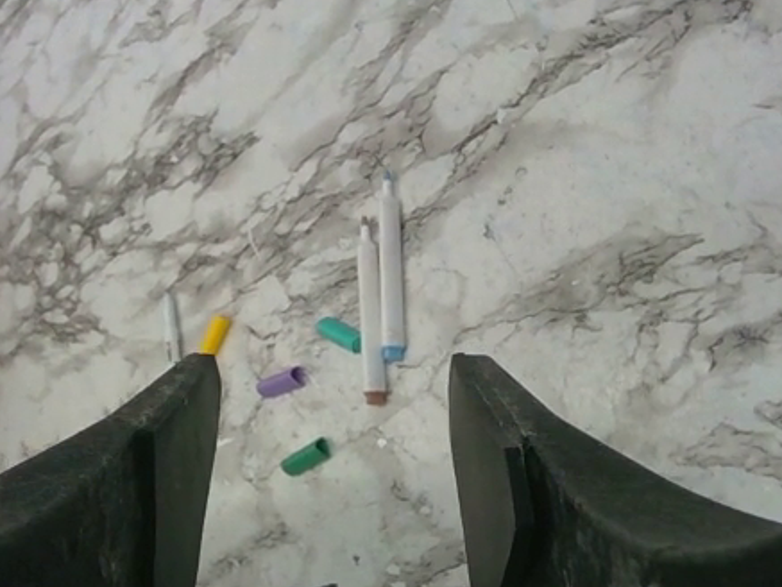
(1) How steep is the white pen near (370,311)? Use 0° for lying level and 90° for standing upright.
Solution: 1°.
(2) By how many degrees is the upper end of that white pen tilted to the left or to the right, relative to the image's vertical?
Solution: 3° left.
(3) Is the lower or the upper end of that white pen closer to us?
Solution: Lower.
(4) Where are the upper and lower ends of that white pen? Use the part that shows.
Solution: (365,219) and (374,405)
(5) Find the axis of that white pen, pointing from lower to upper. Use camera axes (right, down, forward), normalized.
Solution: (-0.06, -0.97, 0.25)
